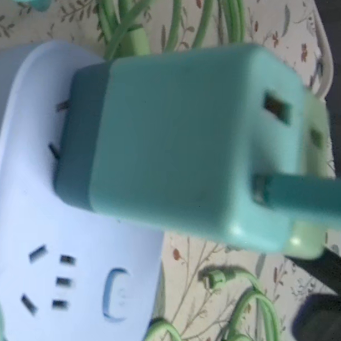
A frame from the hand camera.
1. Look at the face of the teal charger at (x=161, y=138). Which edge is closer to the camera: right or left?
the right edge
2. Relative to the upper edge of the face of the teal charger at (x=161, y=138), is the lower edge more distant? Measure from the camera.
no
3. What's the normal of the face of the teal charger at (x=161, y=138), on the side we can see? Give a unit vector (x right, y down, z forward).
(-0.42, -0.20, -0.89)
